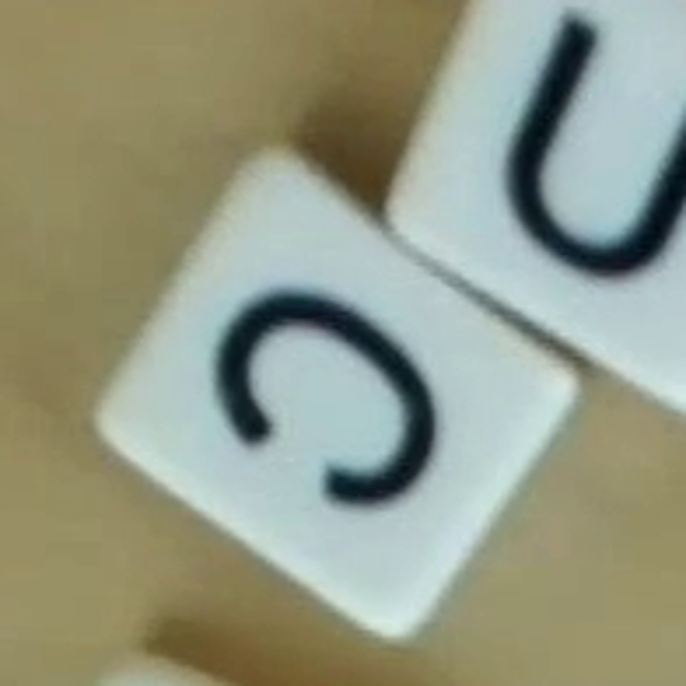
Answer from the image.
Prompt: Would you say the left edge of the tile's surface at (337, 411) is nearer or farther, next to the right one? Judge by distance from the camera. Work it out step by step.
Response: Normal (right, down, forward): x=-0.33, y=0.14, z=-0.93
Result: farther

